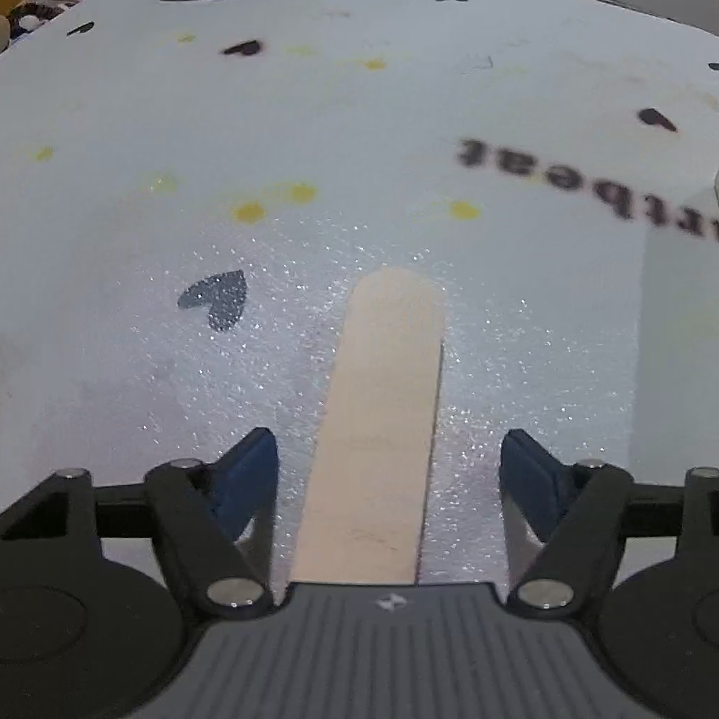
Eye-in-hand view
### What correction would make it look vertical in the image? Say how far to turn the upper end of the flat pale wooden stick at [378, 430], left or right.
Turn it 8 degrees left

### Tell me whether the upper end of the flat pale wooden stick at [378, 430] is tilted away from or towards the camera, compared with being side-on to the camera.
Away from the camera

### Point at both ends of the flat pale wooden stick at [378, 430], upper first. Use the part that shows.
[401, 267] and [356, 593]

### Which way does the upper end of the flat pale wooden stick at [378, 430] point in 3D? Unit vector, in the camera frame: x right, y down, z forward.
[0.15, -0.84, 0.53]

